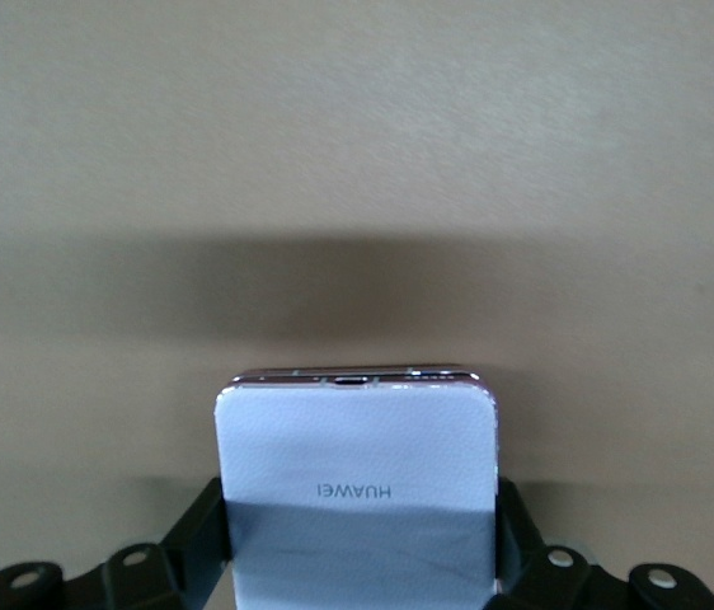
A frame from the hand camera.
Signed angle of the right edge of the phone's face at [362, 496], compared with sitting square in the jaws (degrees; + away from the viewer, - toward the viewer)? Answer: -3
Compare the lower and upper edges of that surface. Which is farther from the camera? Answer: Lower.
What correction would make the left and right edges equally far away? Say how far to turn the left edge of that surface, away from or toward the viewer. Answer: Turn it 7° toward the viewer.
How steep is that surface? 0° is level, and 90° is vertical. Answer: 5°.
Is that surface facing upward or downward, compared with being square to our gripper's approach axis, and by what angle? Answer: 4° down.
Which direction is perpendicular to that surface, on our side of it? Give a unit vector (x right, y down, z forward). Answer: (-0.13, 0.15, -0.98)
